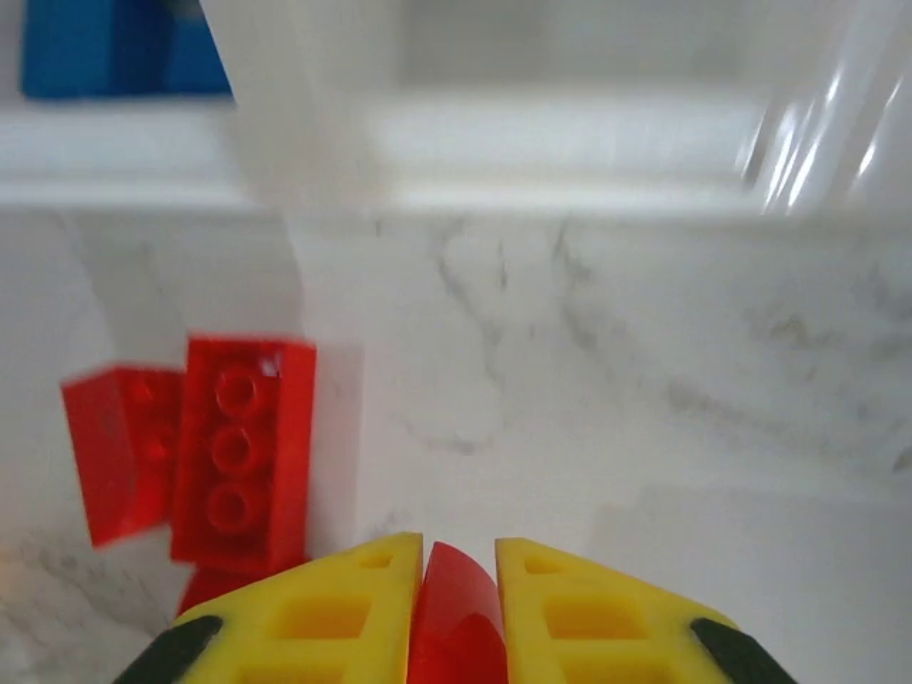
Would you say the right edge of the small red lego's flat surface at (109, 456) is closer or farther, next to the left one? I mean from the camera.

closer

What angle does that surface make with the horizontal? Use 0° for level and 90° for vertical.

1 degree

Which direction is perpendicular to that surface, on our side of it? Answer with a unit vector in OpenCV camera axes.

[-0.21, -0.09, -0.97]

